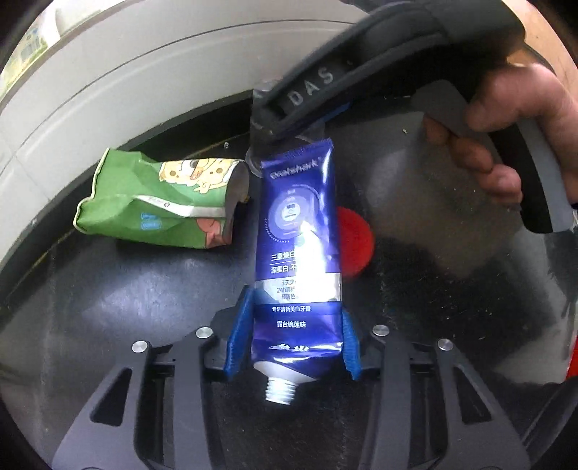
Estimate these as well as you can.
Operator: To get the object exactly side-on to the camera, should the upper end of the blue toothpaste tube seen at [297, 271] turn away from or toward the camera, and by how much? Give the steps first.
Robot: Ends: upper [298, 138]; lower [294, 403]
Axis, lower to upper (right, down, forward): (0.02, -0.93, 0.37)
Result: Turn it 18 degrees toward the camera.
